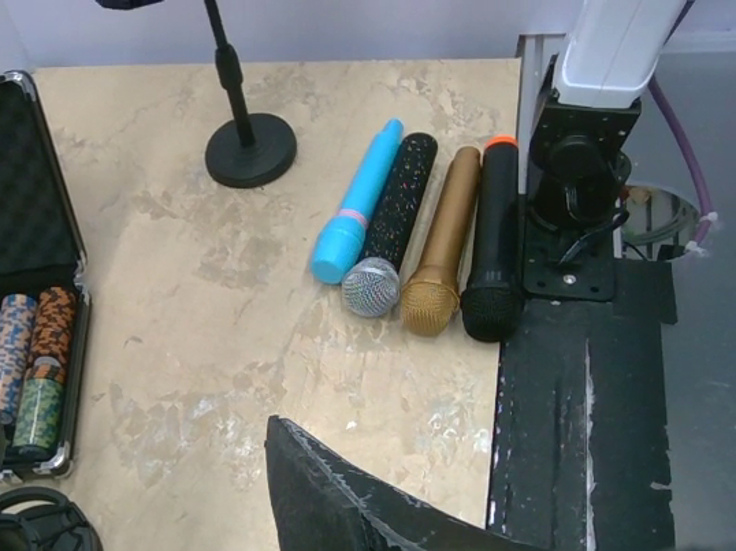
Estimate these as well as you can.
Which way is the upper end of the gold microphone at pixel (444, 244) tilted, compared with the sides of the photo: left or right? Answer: right
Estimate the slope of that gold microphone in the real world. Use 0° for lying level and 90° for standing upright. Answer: 5°
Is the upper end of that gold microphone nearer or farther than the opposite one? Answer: farther
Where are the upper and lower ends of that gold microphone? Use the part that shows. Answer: (471, 147) and (419, 335)
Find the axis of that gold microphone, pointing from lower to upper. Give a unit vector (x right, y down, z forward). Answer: (0.23, -0.70, 0.67)
